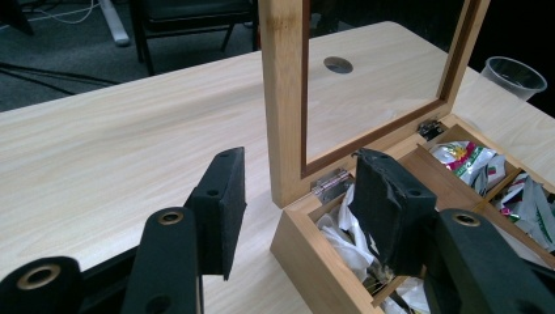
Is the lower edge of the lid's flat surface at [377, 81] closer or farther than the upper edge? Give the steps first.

Normal (right, down, forward): (0.58, 0.42, -0.69)
Result: farther

